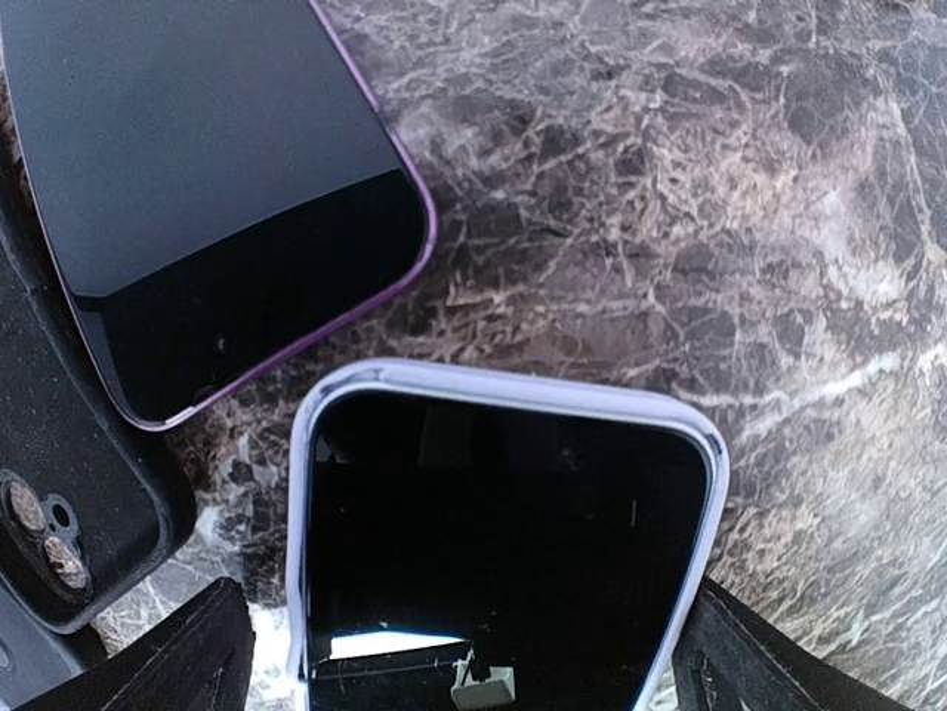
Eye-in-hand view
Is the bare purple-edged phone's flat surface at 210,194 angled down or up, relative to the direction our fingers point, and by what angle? Up by 18°.
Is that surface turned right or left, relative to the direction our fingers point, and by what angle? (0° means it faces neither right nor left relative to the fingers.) 0°.
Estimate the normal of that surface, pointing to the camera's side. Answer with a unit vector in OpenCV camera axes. x=0.02, y=0.13, z=-0.99
